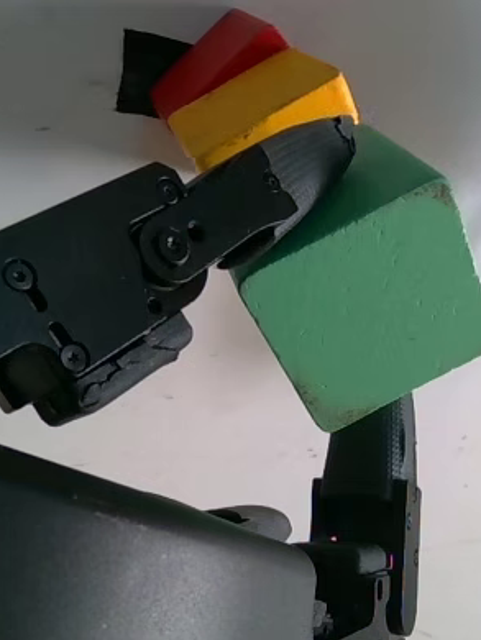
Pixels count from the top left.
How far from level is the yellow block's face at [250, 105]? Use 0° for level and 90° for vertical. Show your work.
Normal (right, down, forward): [-0.42, -0.72, -0.56]
Up: [0.21, 0.49, -0.85]
Result: 88°.
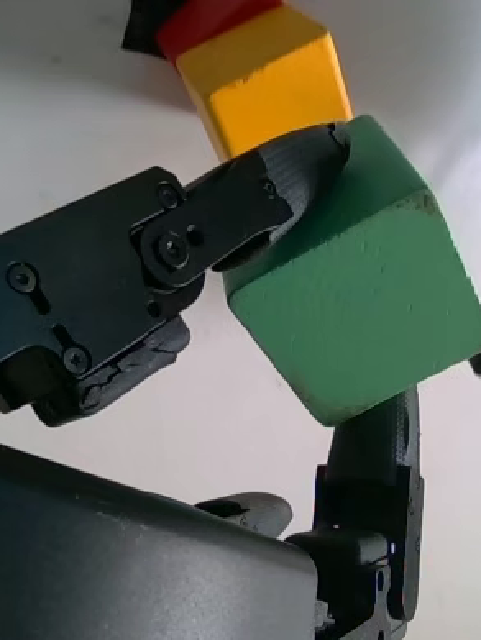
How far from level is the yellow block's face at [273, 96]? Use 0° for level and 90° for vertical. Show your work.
Normal (right, down, forward): [0.22, 0.53, -0.82]
Up: [0.21, 0.55, -0.81]
Result: 1°.
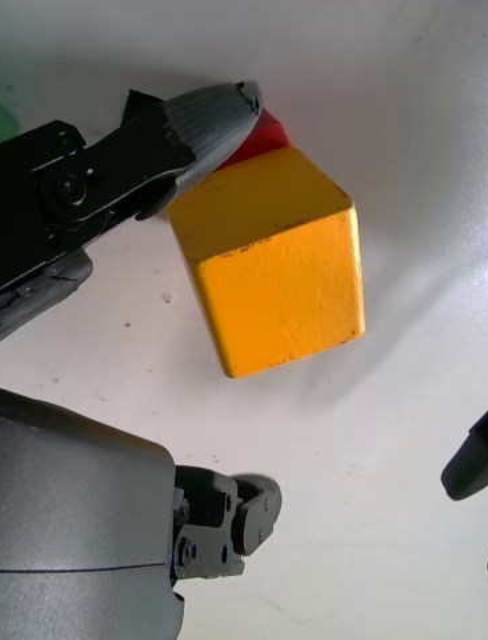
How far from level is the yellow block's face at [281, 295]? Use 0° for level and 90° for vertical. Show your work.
Normal (right, down, forward): [0.27, 0.57, -0.78]
Up: [0.26, 0.60, -0.75]
Result: 2°.
